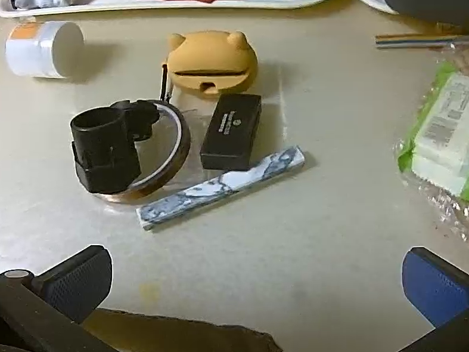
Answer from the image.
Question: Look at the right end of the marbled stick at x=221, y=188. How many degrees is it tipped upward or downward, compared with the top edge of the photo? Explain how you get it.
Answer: Ends: right x=304, y=156; left x=138, y=220
Result: 21 degrees up.

